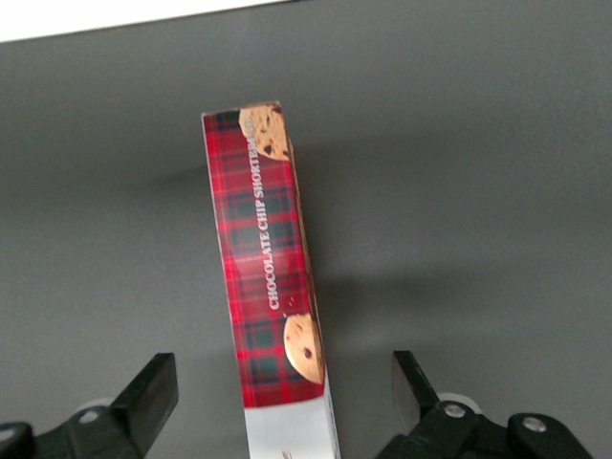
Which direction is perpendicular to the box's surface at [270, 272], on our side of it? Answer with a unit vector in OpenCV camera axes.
(-0.01, 0.00, -1.00)
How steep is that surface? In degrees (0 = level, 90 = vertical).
5°
